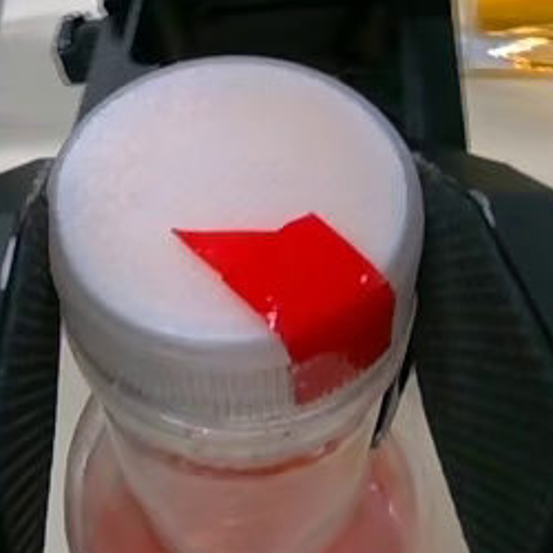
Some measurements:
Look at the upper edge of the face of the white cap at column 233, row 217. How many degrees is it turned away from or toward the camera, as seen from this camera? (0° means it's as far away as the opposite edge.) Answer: 39 degrees away from the camera.
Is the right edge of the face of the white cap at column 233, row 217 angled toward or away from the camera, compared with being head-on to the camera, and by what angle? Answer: 0 degrees.
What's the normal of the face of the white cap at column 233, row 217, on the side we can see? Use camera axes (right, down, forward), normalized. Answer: x=0.04, y=-0.57, z=-0.82
